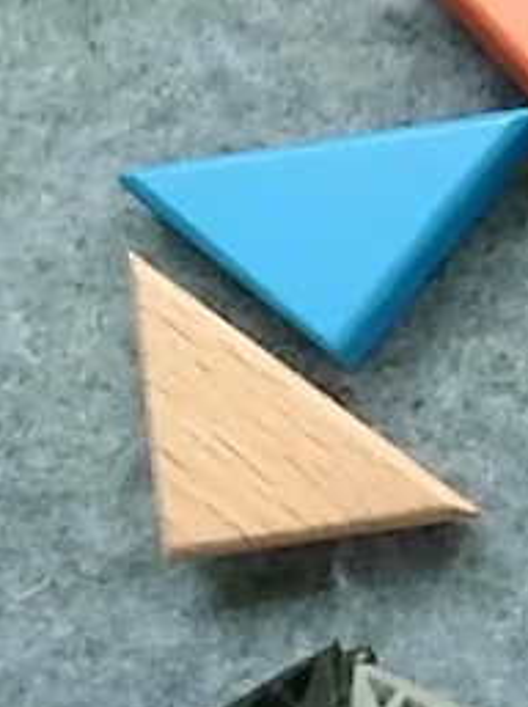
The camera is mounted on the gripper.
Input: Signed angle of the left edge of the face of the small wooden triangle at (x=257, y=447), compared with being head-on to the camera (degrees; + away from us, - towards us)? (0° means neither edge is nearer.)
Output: 16
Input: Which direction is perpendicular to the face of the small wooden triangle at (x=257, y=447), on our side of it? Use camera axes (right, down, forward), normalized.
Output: x=-0.26, y=-0.20, z=-0.94
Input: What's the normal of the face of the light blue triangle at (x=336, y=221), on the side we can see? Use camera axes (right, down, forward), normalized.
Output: x=-0.28, y=-0.21, z=-0.94
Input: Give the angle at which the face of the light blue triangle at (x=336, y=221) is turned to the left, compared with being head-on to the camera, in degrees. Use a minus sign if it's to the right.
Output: 14
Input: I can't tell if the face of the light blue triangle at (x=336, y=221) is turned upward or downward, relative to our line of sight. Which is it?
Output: upward
